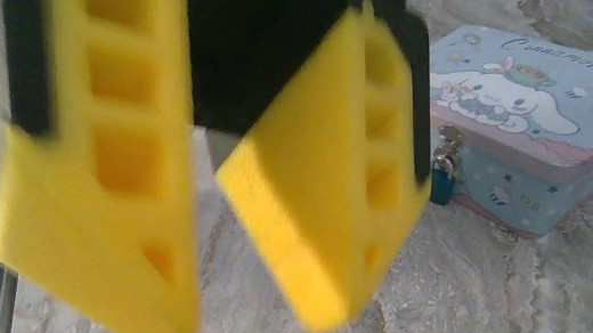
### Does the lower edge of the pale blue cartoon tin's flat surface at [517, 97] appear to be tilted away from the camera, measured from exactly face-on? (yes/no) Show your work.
Normal (right, down, forward): [-0.12, -0.76, -0.63]
Result: No

